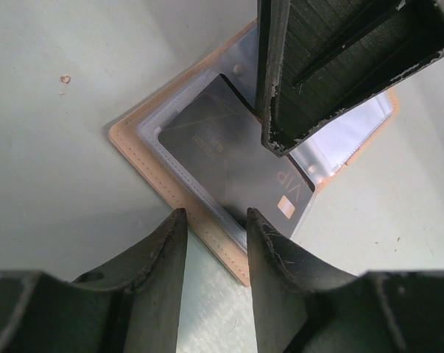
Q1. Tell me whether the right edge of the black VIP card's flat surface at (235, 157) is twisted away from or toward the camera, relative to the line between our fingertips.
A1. Away

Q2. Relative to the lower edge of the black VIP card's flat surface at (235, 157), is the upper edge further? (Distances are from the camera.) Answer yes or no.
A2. Yes

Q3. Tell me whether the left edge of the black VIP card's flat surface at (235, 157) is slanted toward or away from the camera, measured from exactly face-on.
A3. Toward

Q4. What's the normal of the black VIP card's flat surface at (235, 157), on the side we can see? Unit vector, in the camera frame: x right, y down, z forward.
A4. (0.47, -0.20, -0.86)

